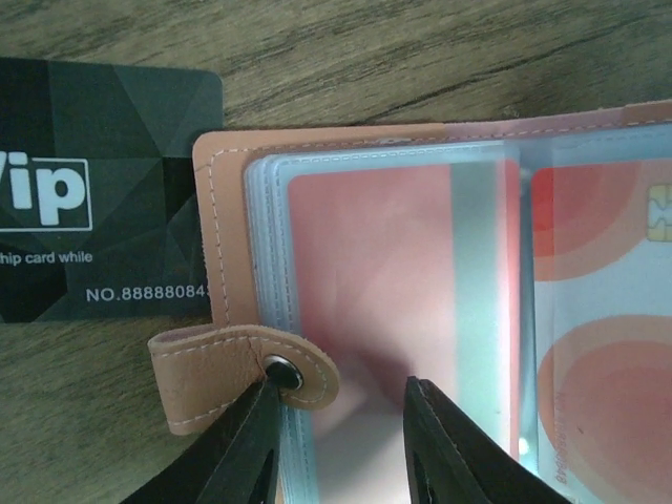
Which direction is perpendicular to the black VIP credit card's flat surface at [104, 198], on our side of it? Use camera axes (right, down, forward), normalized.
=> [0.21, 0.13, -0.97]
